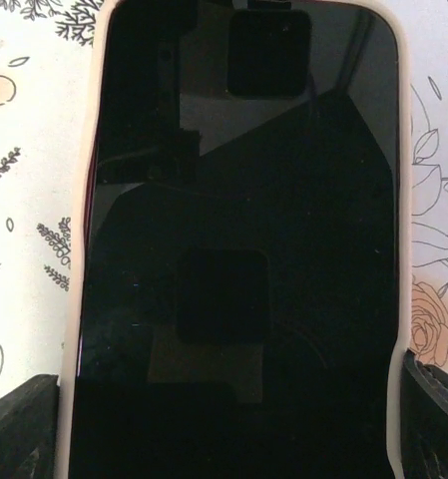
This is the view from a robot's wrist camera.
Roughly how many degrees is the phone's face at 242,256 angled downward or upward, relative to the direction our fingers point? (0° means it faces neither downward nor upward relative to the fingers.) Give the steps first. Normal (right, down, forward): x=0.08, y=-0.12, z=-0.99
Fingers: x=0.03, y=-0.42, z=0.91
Result: up by 32 degrees
